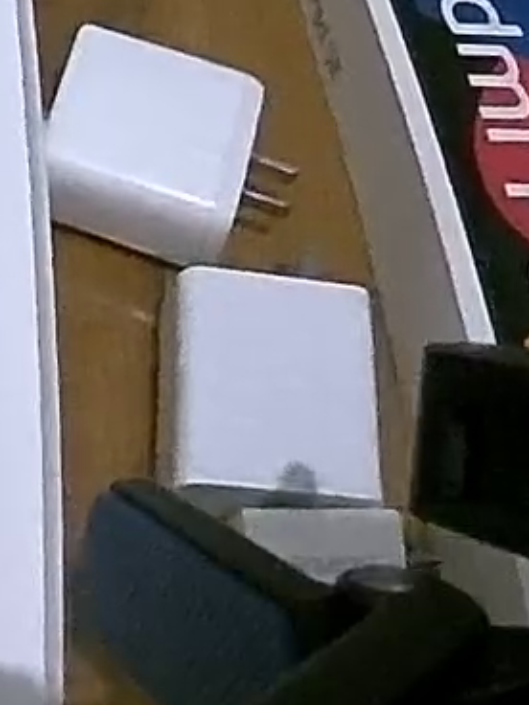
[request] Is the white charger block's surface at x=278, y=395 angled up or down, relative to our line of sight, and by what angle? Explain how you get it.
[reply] Normal (right, down, forward): (0.30, -0.46, -0.84)
Result: 27° up
